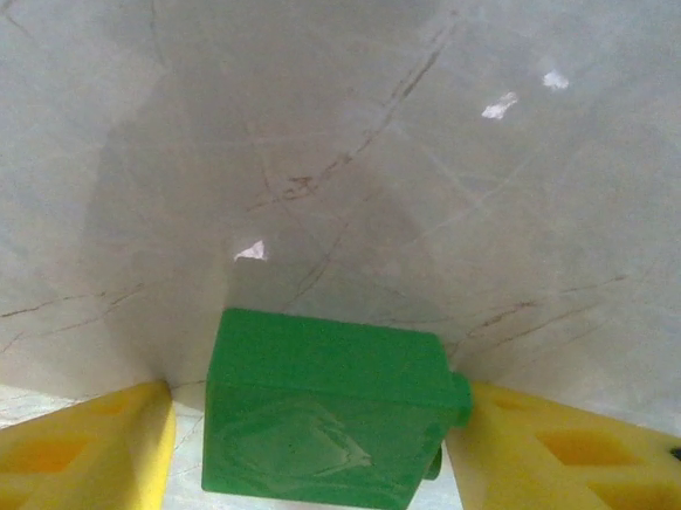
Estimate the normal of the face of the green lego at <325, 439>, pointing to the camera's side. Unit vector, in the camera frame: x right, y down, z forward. (0.03, 0.58, -0.81)
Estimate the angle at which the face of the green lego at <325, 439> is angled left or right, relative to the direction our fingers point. Left by 2°.
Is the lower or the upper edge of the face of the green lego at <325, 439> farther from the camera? The lower edge.
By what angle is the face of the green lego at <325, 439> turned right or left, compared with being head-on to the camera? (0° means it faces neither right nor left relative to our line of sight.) 0°.
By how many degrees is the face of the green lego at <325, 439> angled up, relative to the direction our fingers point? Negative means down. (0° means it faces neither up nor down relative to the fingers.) -6
